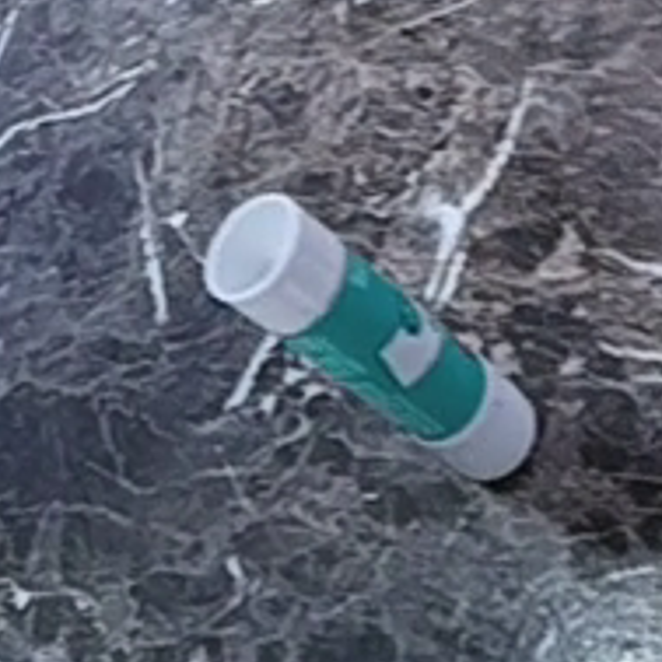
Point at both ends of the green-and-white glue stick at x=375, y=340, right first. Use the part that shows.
x=523, y=462 and x=223, y=224
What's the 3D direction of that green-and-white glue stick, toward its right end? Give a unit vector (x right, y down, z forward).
x=0.63, y=0.46, z=0.63
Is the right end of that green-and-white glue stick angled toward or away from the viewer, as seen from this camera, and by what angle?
away from the viewer by 42 degrees
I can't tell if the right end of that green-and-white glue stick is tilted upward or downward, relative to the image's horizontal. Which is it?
downward
